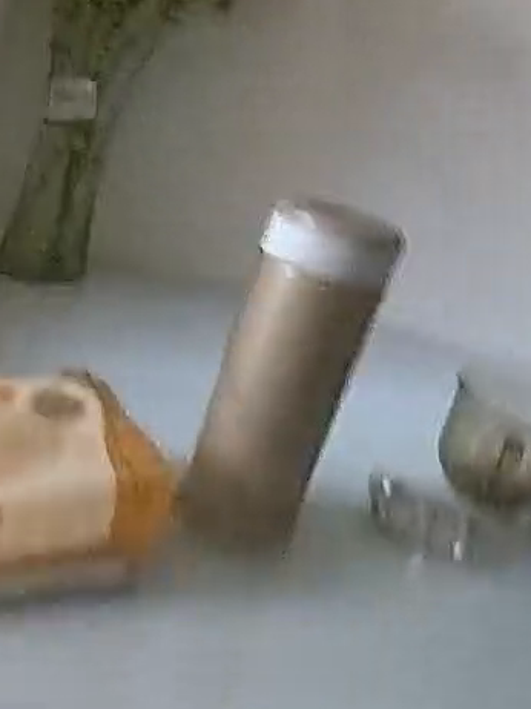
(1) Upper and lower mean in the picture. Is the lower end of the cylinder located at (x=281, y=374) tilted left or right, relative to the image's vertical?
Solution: left
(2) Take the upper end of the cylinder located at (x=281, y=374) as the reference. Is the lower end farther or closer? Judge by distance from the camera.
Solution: farther
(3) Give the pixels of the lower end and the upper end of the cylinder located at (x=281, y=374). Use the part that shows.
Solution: (x=222, y=545) and (x=345, y=207)
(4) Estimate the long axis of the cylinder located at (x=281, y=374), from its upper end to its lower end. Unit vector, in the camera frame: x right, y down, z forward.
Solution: (-0.28, 0.90, 0.32)
